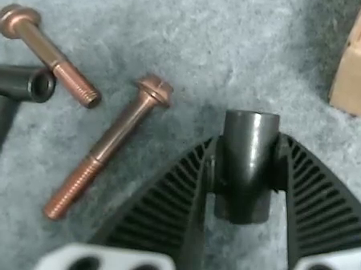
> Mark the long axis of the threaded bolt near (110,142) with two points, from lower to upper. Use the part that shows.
(47,217) and (163,79)
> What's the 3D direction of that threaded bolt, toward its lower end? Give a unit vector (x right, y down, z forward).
x=-0.60, y=0.80, z=-0.03
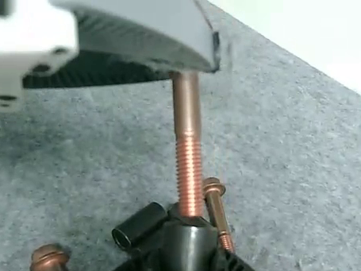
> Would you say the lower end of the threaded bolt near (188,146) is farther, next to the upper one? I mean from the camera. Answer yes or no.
no
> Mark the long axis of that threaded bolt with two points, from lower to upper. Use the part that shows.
(190,216) and (185,71)
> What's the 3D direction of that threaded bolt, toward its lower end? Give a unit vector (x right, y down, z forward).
x=0.03, y=0.98, z=-0.17
